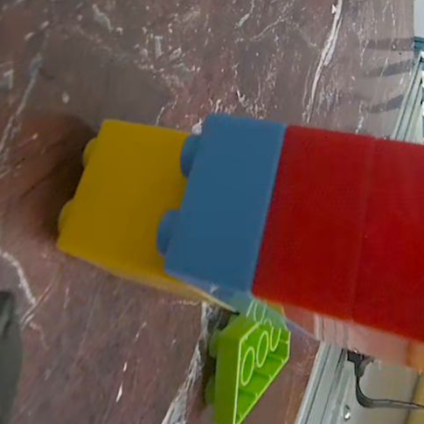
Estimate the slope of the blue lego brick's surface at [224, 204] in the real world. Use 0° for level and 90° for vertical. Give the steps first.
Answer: Normal (right, down, forward): [-0.34, -0.23, -0.91]
Up: [0.89, 0.18, -0.42]
Result: 88 degrees
